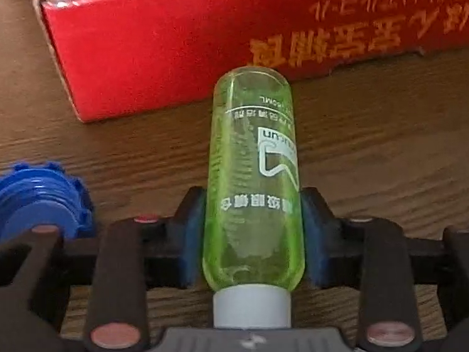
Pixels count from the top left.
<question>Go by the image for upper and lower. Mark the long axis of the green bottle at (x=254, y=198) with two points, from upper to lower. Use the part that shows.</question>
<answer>(x=253, y=67) and (x=254, y=328)</answer>
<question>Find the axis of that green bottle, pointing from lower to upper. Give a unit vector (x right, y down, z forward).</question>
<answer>(0.02, -0.85, 0.53)</answer>
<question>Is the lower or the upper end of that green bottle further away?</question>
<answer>the upper end</answer>
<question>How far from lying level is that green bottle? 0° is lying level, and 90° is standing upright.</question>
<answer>6°</answer>
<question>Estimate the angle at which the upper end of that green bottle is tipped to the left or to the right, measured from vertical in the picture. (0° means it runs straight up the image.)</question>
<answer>0°</answer>
